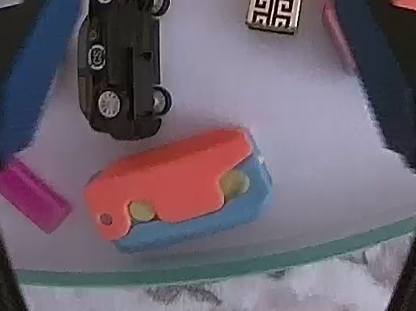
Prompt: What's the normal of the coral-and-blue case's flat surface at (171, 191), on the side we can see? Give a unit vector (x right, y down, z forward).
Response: [-0.13, 0.19, -0.97]

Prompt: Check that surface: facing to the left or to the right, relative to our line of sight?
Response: To the left

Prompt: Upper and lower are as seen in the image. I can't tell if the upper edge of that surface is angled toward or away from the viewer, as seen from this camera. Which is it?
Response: Toward the viewer

